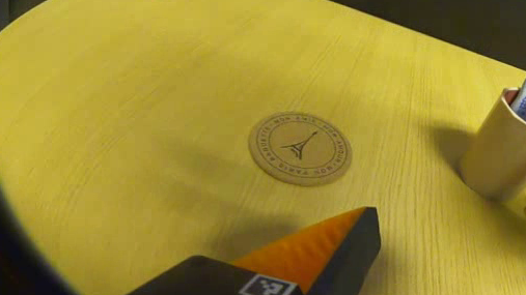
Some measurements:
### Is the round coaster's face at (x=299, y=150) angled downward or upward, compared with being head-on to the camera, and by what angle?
Up by 39°.

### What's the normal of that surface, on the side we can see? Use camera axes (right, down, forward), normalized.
(0.06, -0.63, -0.78)

